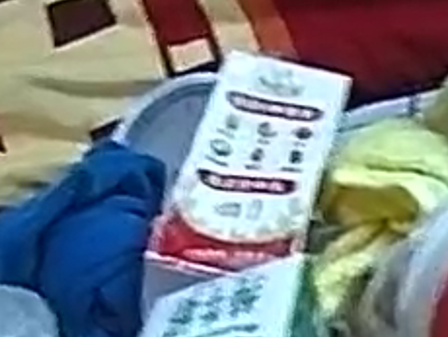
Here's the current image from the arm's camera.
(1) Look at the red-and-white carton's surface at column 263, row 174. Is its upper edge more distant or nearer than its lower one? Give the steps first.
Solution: Normal (right, down, forward): [-0.06, -0.70, -0.71]
Result: more distant
